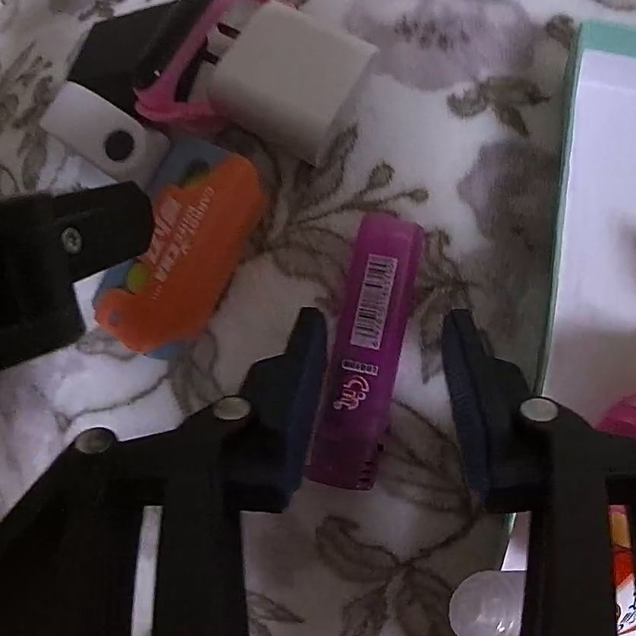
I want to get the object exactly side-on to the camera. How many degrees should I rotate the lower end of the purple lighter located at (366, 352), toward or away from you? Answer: Turn it away from me by 1 degree
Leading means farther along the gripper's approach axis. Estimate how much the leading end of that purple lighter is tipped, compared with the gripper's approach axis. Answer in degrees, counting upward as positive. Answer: 56
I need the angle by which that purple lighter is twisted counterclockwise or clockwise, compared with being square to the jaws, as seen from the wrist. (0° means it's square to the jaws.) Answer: CW by 14 degrees
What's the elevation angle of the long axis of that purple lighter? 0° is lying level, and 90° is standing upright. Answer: 1 degree
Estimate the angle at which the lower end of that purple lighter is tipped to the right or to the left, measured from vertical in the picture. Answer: Left by 12 degrees
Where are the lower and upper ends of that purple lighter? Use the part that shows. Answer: (337, 487) and (394, 215)
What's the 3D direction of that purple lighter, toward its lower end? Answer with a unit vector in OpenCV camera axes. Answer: x=-0.23, y=0.97, z=-0.06
